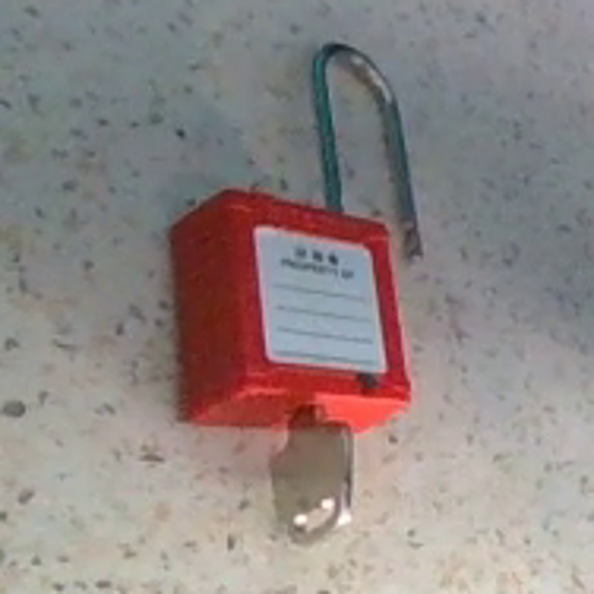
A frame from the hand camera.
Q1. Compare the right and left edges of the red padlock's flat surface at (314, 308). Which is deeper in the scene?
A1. right

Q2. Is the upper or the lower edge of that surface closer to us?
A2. lower

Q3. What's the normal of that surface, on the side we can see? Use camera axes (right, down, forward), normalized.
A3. [0.55, -0.39, -0.74]

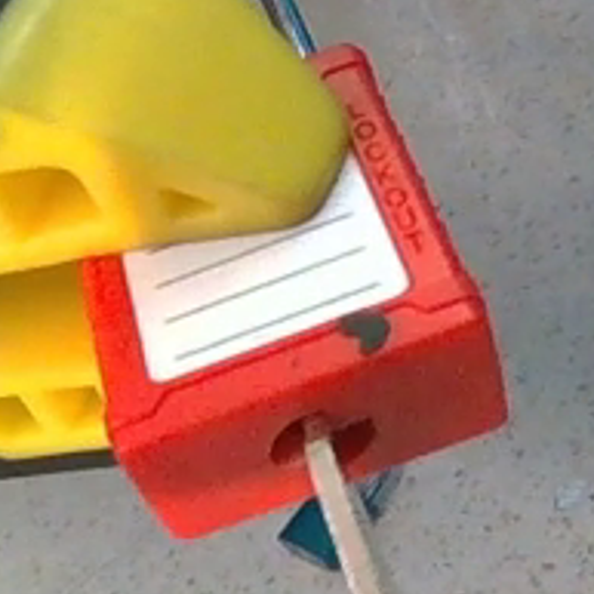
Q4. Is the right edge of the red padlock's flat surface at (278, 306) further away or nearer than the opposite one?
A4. nearer

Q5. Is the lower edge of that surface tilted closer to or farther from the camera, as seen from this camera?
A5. closer

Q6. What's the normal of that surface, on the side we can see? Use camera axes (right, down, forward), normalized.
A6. [-0.25, -0.58, -0.78]

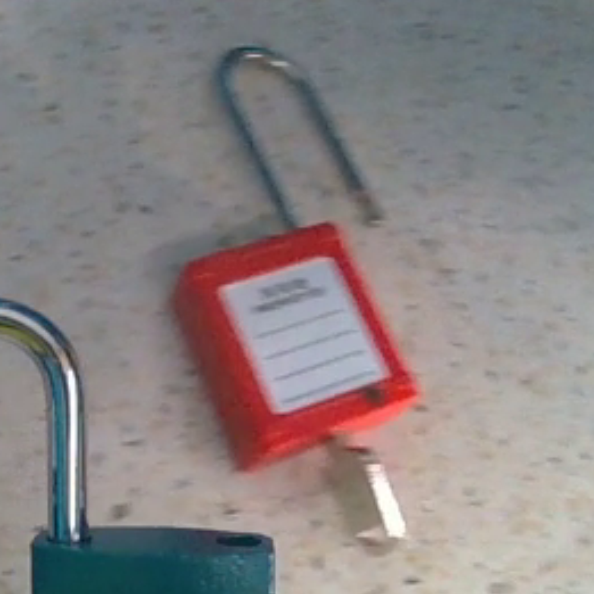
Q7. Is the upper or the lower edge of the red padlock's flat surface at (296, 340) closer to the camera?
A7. lower

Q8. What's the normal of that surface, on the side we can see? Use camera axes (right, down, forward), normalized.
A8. [0.31, -0.40, -0.87]

